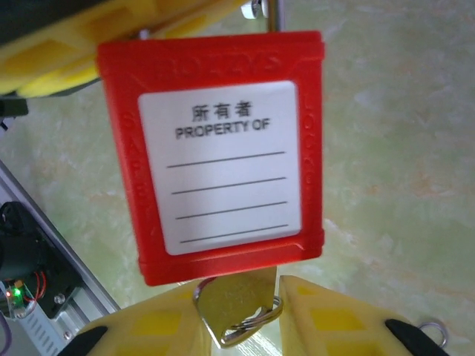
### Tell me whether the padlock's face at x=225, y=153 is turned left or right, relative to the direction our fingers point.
right

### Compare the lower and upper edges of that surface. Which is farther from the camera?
the lower edge

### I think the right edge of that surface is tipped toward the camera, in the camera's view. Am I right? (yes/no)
no

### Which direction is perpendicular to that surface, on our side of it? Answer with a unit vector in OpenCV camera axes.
[0.18, 0.27, -0.95]

